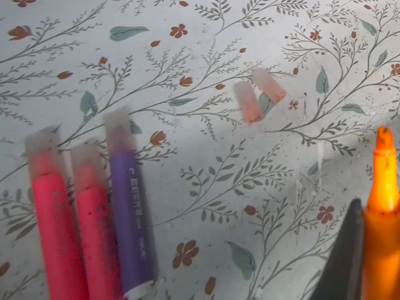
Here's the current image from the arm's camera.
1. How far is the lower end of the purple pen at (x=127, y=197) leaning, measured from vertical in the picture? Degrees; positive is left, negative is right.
-7
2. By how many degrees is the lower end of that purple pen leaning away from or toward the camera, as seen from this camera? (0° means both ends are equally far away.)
Toward by 20°
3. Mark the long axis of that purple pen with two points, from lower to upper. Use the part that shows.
(x=140, y=296) and (x=116, y=109)
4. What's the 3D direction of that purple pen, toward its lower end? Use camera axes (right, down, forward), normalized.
x=0.26, y=0.89, z=-0.38
